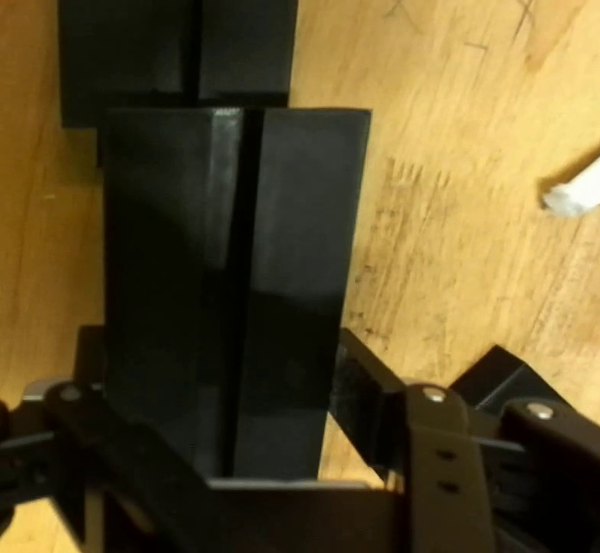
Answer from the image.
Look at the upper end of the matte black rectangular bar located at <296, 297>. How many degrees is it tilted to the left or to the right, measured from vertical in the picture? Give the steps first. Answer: Ends: upper <317, 108>; lower <275, 485>
Result: 6° right
